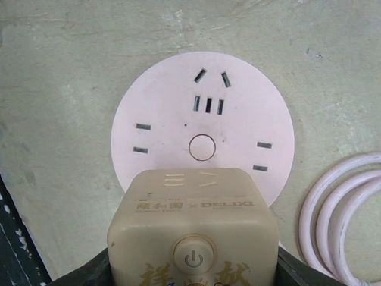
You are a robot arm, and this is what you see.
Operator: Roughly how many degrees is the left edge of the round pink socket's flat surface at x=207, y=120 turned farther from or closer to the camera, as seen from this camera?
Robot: 0°.
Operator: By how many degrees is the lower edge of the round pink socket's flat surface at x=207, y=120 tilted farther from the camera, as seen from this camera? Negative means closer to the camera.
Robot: 0
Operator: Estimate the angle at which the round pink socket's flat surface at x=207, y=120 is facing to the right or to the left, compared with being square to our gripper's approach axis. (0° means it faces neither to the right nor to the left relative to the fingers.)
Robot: Left by 2°.
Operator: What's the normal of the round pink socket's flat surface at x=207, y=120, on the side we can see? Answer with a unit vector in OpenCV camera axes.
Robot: x=-0.05, y=0.07, z=-1.00
